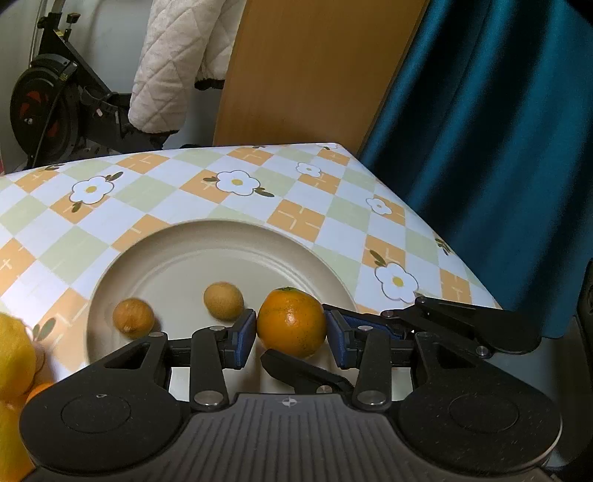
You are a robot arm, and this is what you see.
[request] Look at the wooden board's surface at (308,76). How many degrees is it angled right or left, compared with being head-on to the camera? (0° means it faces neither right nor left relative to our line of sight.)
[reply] right by 3 deg
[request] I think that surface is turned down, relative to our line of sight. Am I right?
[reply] yes
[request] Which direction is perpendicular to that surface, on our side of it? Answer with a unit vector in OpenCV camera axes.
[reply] x=0.01, y=0.69, z=-0.72
